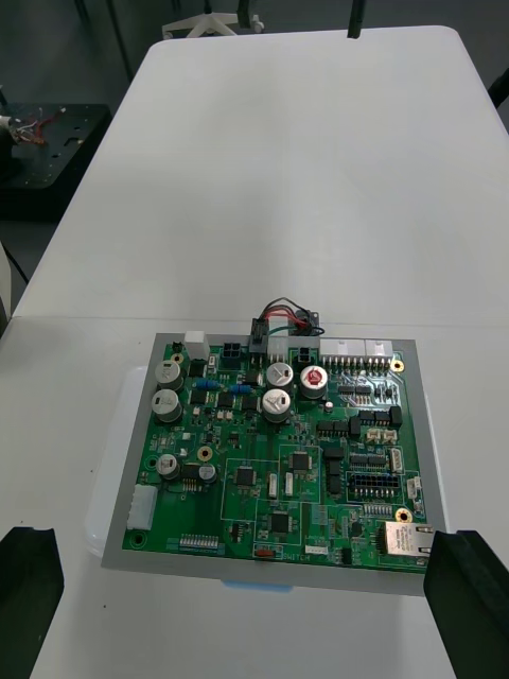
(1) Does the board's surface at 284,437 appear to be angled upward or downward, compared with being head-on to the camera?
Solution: upward
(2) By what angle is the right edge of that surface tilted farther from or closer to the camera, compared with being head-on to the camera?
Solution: 0°
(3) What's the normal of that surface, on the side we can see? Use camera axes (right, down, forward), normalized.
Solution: [-0.07, -0.55, -0.83]
